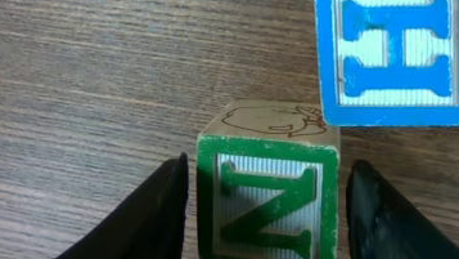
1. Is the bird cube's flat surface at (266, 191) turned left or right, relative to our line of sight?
left
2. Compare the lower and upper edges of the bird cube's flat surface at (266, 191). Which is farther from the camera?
lower
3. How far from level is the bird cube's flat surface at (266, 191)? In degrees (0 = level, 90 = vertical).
2 degrees
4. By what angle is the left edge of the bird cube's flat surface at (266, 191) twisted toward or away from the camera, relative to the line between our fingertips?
7 degrees away
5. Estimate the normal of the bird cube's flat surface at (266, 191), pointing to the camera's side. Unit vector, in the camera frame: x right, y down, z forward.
x=-0.22, y=0.32, z=-0.92
